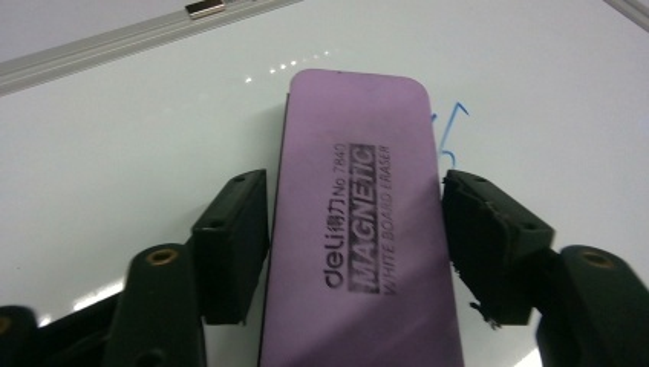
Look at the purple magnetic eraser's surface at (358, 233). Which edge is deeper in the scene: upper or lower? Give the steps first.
Normal (right, down, forward): x=0.07, y=-0.43, z=-0.90
Result: Upper
